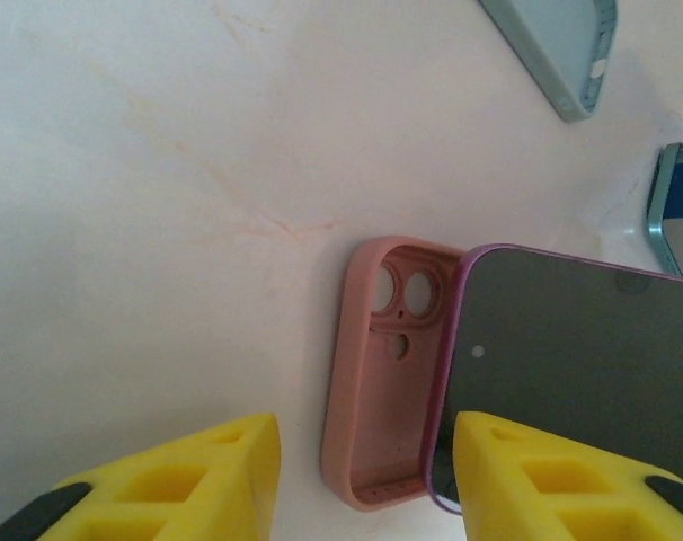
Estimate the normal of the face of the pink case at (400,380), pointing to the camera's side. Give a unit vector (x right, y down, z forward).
x=0.60, y=0.02, z=-0.80
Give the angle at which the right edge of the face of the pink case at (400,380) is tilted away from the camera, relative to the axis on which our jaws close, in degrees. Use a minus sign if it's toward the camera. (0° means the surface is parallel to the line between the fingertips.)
40
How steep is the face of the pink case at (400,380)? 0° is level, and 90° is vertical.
1 deg
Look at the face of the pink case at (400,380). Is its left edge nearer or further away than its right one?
nearer
